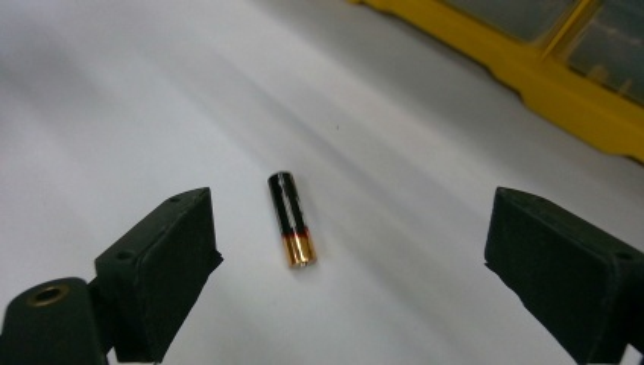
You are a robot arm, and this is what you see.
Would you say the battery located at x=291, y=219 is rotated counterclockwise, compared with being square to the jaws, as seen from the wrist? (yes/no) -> yes
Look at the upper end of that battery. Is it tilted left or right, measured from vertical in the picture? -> left
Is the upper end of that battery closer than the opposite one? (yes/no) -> no
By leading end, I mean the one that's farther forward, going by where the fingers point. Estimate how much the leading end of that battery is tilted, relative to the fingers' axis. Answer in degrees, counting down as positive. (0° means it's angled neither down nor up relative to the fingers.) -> -47
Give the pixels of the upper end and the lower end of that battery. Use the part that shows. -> x=278, y=172 and x=303, y=266
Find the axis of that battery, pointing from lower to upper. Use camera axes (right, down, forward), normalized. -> x=-0.28, y=-0.87, z=0.40
